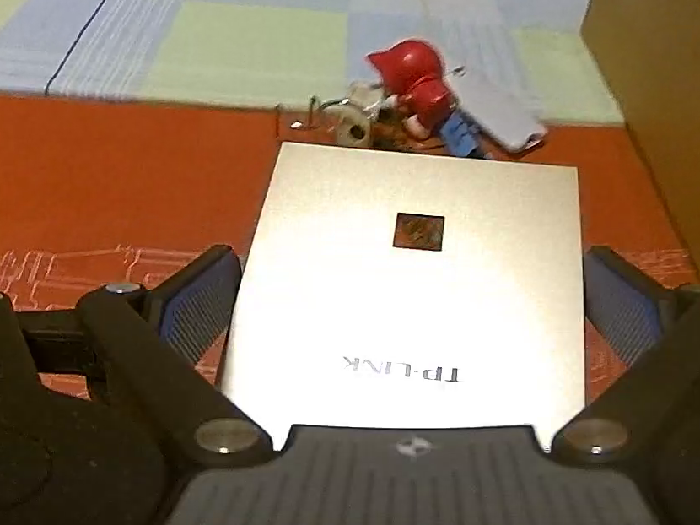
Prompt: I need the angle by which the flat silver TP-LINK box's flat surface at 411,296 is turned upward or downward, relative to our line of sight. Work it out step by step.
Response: Normal (right, down, forward): x=-0.09, y=-0.47, z=-0.88
Result: 25° upward

